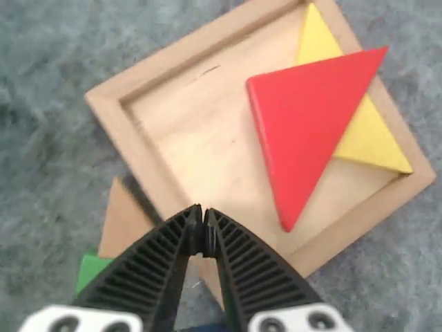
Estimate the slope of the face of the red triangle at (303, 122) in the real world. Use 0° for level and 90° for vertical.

2 degrees

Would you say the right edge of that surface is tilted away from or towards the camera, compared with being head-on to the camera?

away from the camera

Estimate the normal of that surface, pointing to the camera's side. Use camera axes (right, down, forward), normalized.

x=0.18, y=-0.03, z=-0.98

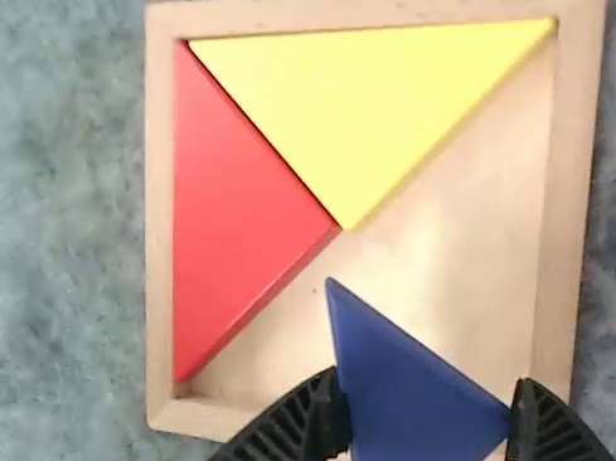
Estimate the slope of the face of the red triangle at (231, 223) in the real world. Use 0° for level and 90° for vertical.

0 degrees

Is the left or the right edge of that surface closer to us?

the right edge

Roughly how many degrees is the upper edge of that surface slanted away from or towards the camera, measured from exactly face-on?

towards the camera by 1 degree

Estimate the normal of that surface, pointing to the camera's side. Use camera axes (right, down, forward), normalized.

x=-0.49, y=0.02, z=-0.87

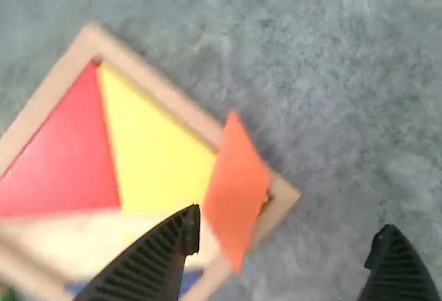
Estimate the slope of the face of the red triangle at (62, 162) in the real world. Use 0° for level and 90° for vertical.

3 degrees

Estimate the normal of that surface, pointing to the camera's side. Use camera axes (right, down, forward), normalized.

x=0.11, y=0.22, z=-0.97

